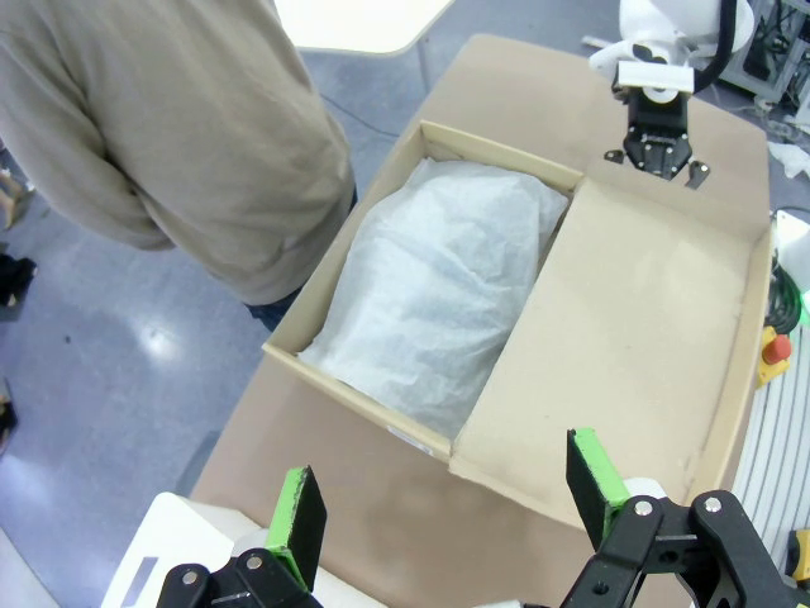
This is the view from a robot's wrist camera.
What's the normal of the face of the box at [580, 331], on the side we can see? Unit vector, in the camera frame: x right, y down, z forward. (-0.23, -0.44, -0.87)
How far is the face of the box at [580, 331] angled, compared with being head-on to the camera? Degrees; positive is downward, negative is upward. -23
